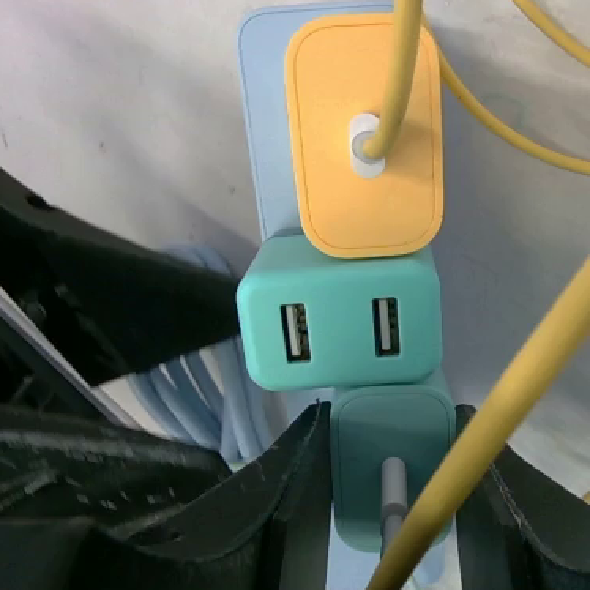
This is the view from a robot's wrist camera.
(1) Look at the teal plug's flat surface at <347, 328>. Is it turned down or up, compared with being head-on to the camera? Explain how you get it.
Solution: Normal (right, down, forward): x=-0.16, y=0.25, z=-0.96
Result: Down
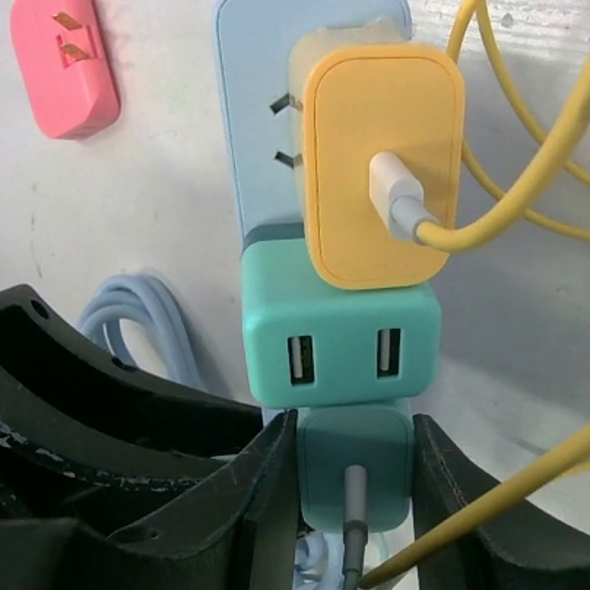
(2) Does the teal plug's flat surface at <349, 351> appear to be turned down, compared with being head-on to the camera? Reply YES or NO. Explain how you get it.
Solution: Normal (right, down, forward): x=-0.03, y=0.35, z=-0.94
Result: YES
